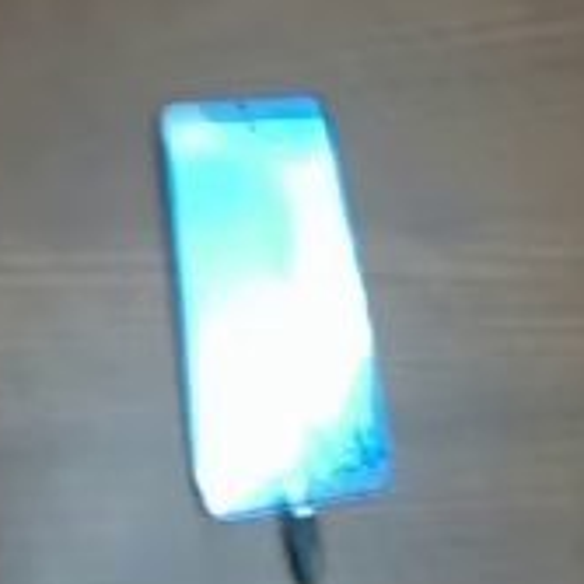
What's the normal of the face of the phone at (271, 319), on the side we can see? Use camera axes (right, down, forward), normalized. x=0.20, y=-0.23, z=-0.95
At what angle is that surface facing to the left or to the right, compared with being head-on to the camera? To the right by 11°.
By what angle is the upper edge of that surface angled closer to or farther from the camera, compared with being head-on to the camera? Farther from the camera by 12°.
